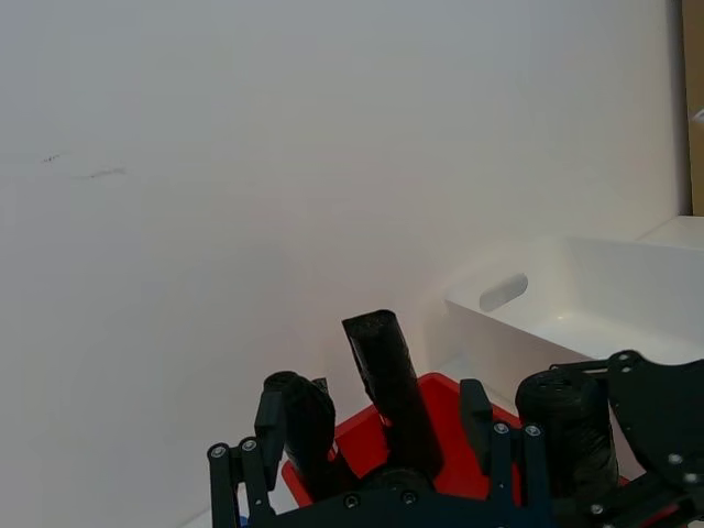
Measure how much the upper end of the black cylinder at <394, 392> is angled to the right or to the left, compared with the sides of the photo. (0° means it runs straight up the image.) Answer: 20° left.
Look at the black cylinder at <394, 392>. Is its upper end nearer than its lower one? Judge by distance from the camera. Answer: Yes.
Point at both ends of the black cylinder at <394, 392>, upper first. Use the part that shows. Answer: <366, 312> and <426, 480>
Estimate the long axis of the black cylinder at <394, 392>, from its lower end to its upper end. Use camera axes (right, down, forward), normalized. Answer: (-0.33, -0.91, -0.26)
